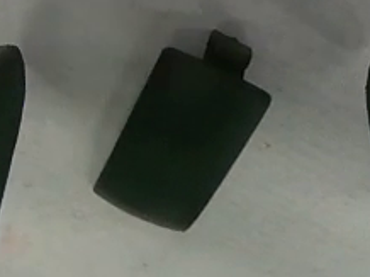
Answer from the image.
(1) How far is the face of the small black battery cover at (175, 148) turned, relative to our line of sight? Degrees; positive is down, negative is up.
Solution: 43
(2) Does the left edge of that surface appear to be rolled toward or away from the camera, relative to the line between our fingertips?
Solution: Away from the camera
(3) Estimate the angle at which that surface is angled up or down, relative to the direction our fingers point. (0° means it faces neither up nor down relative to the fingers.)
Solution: Up by 22 degrees
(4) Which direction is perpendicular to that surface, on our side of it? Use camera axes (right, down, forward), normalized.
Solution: [-0.24, 0.64, -0.73]
